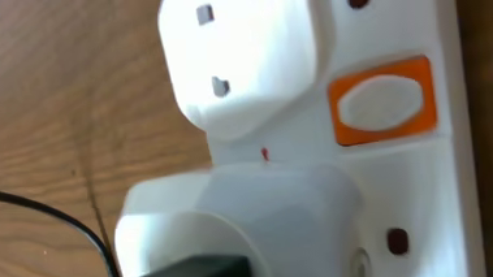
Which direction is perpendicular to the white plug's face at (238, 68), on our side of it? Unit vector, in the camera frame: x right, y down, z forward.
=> (-0.61, 0.15, -0.78)
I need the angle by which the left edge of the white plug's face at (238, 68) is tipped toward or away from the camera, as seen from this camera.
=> 39° away from the camera.
